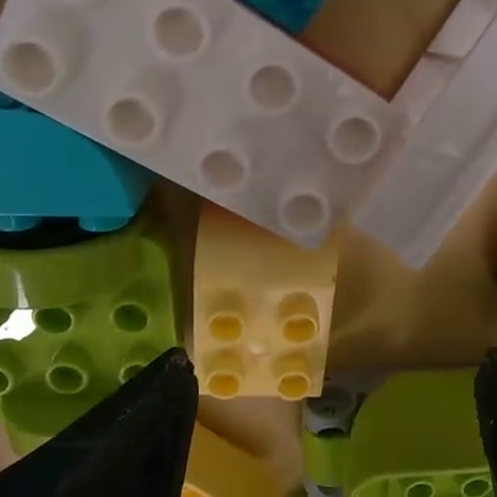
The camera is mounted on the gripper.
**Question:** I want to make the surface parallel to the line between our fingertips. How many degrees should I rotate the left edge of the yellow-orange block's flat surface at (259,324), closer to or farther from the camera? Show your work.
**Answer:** Normal (right, down, forward): [-0.07, 0.42, -0.90]
Line between the fingertips: [0.99, 0.00, -0.17]
Result: Turn it 5 degrees farther from the camera

